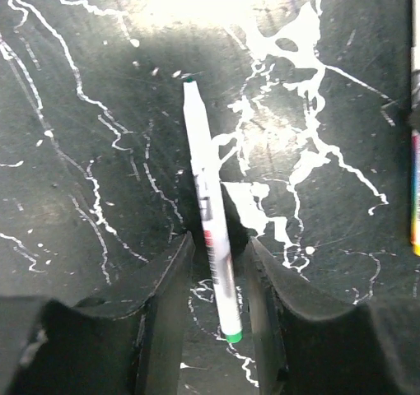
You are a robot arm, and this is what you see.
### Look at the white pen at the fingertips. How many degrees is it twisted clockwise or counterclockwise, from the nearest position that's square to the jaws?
CCW by 9 degrees

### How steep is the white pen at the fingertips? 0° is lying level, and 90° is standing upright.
4 degrees

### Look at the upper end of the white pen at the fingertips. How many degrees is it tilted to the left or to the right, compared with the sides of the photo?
left by 9 degrees

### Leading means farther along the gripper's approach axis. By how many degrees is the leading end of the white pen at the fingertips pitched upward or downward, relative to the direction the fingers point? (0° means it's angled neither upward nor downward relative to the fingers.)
up by 61 degrees

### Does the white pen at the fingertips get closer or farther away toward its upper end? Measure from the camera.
closer

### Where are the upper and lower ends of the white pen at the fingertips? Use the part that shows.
x=190, y=78 and x=234, y=342

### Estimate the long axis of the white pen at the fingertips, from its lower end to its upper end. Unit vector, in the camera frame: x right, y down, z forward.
x=-0.15, y=-0.93, z=-0.33

